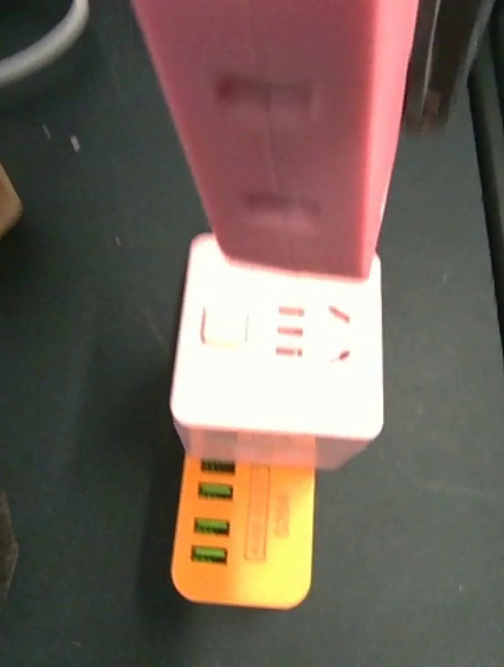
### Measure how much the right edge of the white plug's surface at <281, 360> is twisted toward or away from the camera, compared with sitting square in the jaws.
away by 5 degrees

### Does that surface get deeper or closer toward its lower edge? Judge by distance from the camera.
closer

